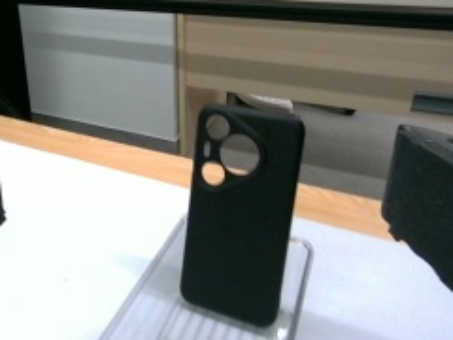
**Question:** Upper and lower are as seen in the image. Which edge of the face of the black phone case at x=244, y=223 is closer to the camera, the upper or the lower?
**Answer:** upper

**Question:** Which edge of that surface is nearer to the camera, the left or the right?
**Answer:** right

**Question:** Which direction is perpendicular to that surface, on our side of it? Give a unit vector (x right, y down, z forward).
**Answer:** [-0.23, 0.27, -0.94]

